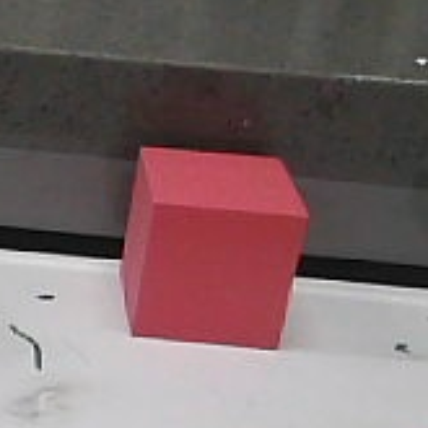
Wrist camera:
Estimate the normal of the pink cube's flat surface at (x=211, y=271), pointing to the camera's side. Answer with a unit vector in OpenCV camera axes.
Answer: (0.10, 0.42, -0.90)
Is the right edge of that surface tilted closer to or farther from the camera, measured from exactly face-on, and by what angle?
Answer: 6 degrees farther from the camera
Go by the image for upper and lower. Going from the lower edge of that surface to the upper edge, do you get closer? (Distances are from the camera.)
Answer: Yes
